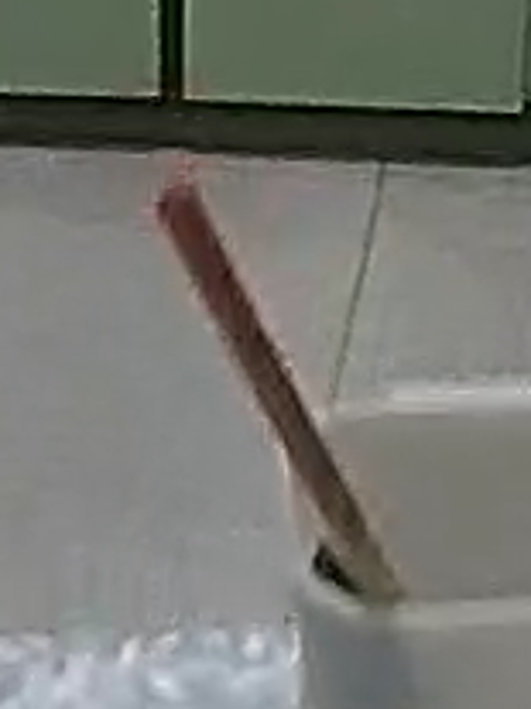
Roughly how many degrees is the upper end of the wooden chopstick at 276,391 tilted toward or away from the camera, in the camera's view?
toward the camera by 50°
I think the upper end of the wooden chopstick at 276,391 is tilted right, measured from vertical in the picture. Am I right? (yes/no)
no
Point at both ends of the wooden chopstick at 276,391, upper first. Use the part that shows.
166,176 and 390,605
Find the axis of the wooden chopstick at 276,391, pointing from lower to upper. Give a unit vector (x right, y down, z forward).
(-0.30, -0.59, -0.75)
